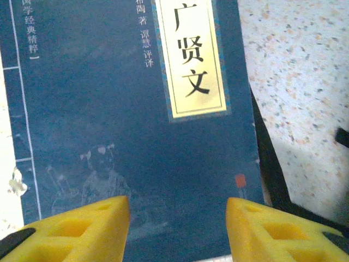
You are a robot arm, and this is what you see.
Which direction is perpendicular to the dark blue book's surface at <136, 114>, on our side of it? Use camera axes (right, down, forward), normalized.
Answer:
[0.08, -0.03, -1.00]
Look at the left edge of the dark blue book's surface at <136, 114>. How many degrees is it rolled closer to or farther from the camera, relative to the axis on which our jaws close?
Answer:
Closer by 6°.
